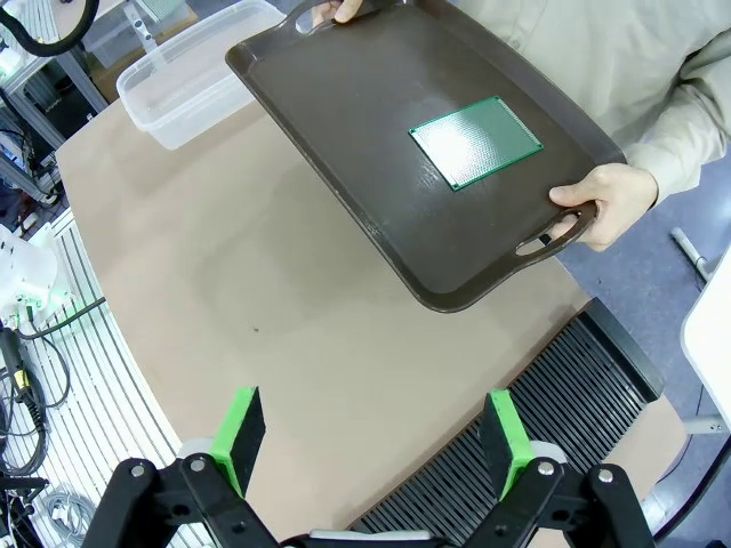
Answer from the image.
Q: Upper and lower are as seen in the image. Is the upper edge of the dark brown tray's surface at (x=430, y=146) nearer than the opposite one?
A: no
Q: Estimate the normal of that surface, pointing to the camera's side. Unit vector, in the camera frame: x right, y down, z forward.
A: (0.02, -0.32, -0.95)
